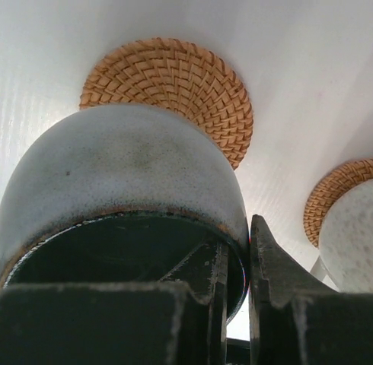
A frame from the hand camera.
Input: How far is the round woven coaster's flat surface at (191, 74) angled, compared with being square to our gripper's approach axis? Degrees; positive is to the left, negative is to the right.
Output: -6
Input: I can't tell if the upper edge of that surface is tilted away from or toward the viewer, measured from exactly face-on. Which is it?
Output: toward
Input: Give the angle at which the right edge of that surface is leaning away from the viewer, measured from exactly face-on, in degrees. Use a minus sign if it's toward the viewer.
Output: -2
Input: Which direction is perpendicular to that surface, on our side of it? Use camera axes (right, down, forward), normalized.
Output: (-0.04, 0.53, -0.85)
